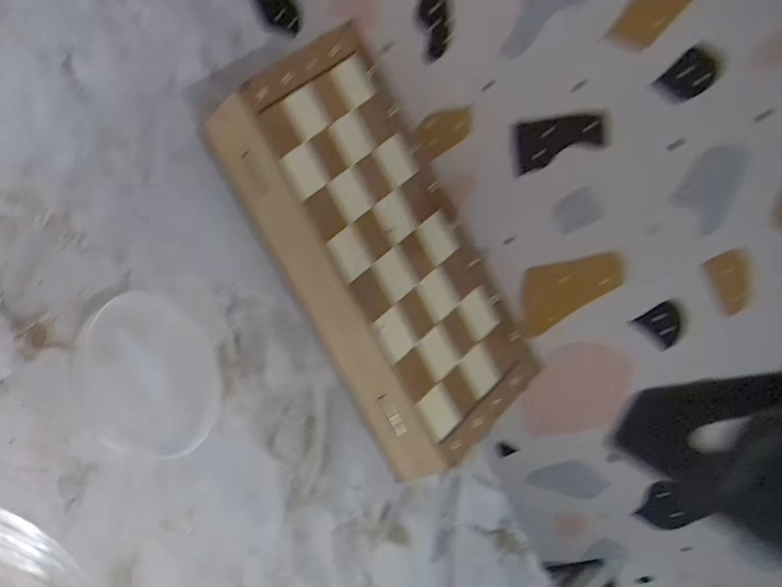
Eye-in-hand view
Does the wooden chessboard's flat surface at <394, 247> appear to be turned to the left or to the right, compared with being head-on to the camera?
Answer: Right.
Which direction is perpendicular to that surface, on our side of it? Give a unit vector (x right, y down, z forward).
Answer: [0.77, -0.38, -0.51]
